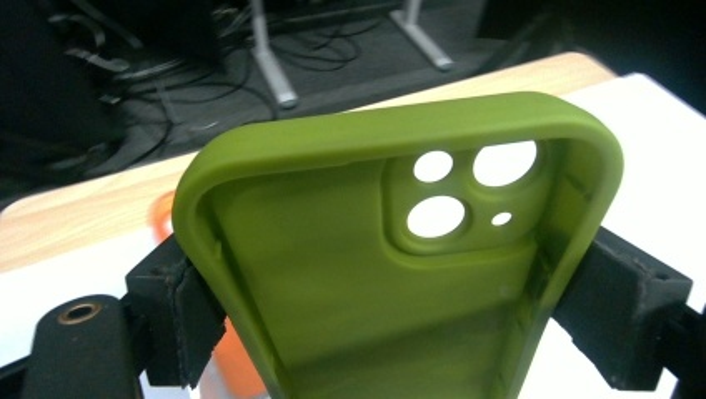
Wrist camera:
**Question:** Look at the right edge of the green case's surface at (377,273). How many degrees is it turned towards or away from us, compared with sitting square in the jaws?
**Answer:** 5° away from us

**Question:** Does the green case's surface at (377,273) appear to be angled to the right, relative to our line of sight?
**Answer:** Yes

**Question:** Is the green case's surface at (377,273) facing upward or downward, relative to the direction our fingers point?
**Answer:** Downward

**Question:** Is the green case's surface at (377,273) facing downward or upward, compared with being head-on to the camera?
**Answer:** Downward

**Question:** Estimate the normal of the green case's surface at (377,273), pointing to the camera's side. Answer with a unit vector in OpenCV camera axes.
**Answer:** x=0.09, y=0.55, z=-0.83

